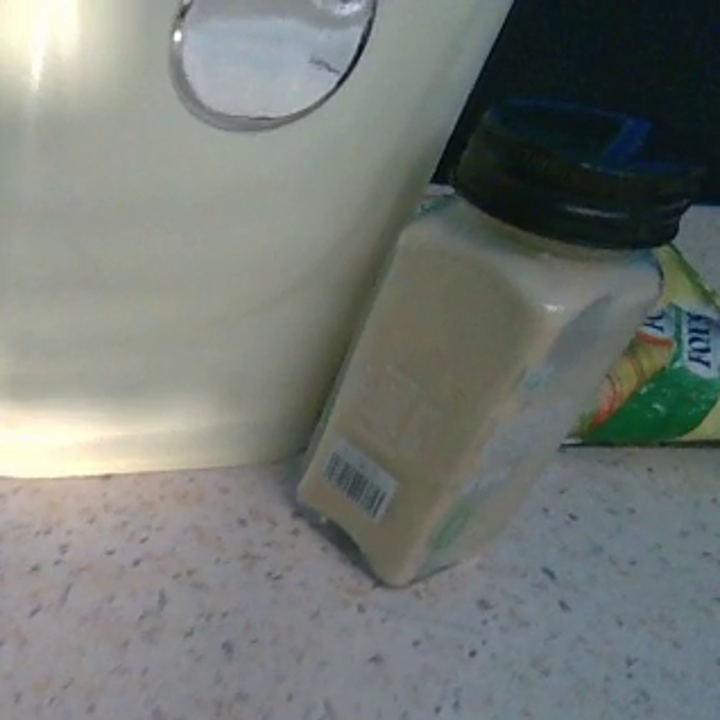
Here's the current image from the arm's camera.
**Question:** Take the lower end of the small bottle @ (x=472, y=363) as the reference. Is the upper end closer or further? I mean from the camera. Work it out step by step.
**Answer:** Ends: upper (x=606, y=112); lower (x=361, y=570)
Axis, lower to upper (right, down, forward): (0.32, -0.84, -0.43)
Result: Closer.

